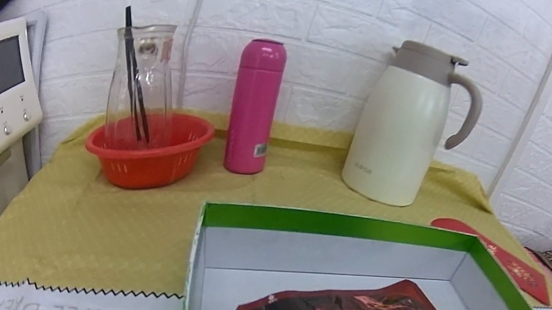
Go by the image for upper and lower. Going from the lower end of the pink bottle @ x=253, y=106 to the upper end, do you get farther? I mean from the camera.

No

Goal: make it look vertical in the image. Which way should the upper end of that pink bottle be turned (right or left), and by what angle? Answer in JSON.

{"turn": "left", "degrees": 12}

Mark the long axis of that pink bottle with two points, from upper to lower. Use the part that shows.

x=269, y=39 and x=240, y=174

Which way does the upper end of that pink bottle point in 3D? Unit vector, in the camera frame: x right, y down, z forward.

x=0.18, y=-0.93, z=-0.30

